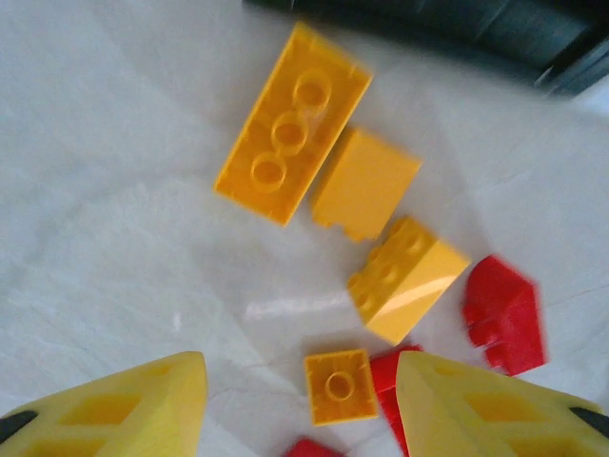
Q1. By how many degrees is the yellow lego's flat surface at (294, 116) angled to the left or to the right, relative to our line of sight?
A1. 4 degrees right

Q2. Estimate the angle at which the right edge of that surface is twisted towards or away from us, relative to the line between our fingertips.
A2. 4 degrees away

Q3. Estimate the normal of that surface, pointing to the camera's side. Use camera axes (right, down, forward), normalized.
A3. (0.09, 0.34, -0.94)

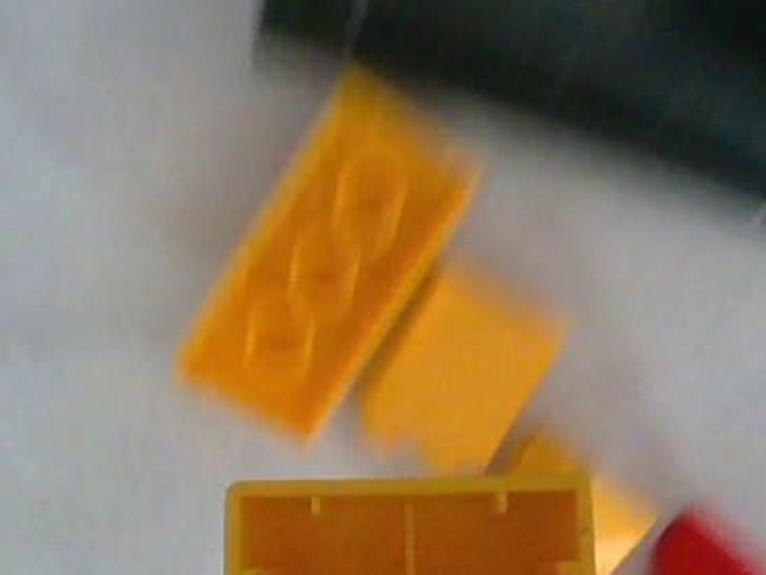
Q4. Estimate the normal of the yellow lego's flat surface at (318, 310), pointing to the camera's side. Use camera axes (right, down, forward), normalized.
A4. (0.13, 0.15, -0.98)

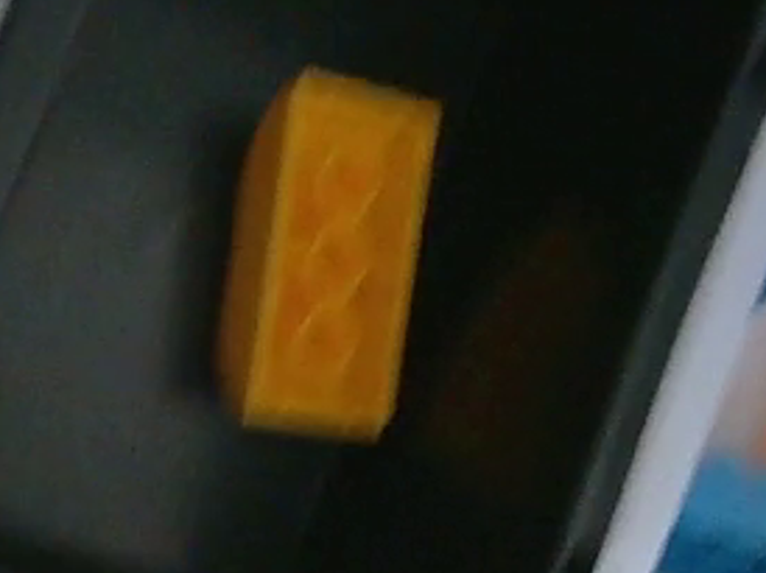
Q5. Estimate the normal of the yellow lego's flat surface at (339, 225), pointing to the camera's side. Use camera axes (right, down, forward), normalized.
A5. (0.45, 0.06, -0.89)

